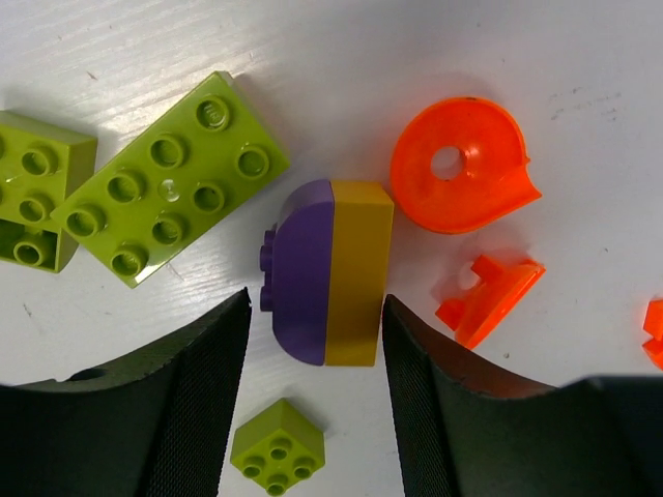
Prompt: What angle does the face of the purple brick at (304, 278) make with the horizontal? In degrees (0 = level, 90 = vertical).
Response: 2 deg

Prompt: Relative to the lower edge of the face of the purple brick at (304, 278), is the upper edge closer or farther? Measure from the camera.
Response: Closer

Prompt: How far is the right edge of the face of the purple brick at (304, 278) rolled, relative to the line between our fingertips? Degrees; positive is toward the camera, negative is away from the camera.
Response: -3

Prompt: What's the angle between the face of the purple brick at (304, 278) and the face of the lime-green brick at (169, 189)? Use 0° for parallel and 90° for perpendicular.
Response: 5 deg

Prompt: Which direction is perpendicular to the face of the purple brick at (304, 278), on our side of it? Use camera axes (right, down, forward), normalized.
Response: (0.05, 0.34, -0.94)

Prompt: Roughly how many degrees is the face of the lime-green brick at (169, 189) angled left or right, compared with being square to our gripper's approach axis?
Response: 8 deg right

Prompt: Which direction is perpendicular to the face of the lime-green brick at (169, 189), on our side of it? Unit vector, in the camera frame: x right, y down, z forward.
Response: (0.12, 0.40, -0.91)

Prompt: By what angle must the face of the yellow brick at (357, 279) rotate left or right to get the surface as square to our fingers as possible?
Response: Turn it 5 deg left

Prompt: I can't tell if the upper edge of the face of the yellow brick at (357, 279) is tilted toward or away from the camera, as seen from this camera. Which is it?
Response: Toward

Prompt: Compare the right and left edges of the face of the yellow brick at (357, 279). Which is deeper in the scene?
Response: Right

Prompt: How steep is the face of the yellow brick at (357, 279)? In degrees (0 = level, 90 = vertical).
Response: 2 deg

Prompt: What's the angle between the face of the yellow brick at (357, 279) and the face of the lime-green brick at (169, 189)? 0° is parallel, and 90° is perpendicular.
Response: 4 deg

